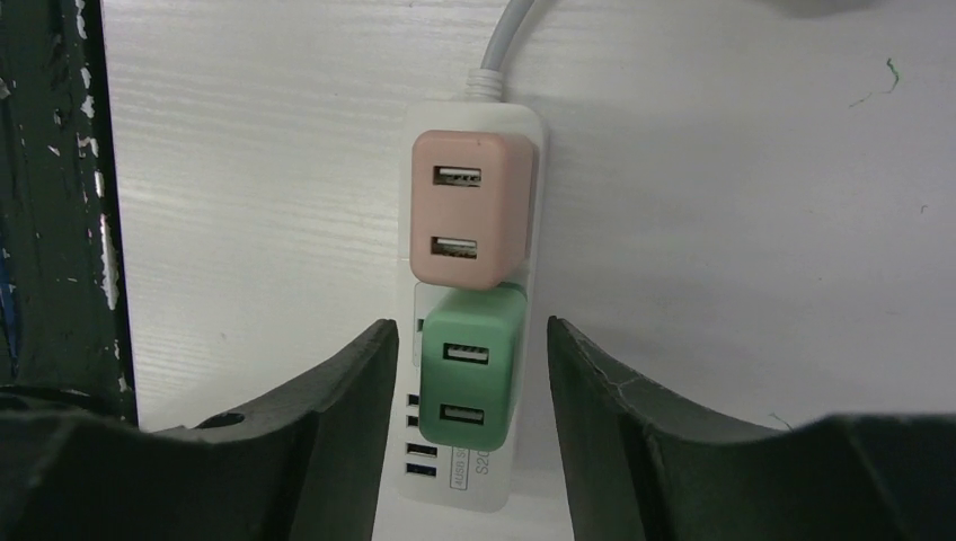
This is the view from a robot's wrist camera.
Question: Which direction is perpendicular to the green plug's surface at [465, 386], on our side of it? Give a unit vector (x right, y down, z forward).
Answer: x=-0.17, y=0.17, z=-0.97

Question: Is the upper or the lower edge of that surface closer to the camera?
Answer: upper

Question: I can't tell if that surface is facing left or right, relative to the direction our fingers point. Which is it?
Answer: left

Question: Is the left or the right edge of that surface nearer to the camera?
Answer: right

